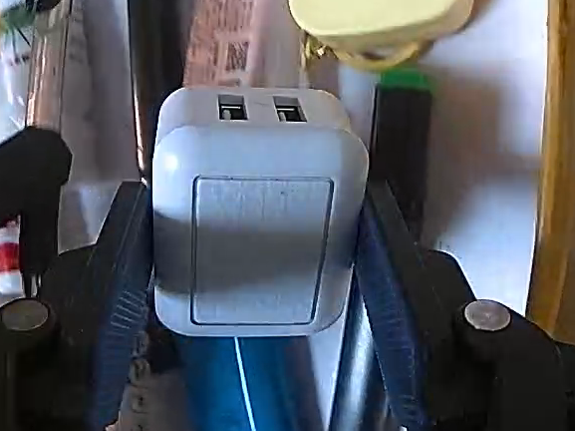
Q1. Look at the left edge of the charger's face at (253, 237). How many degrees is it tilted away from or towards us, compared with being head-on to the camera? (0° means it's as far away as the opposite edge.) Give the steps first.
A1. Normal (right, down, forward): [0.07, 0.48, -0.88]
Result: 1 degree towards

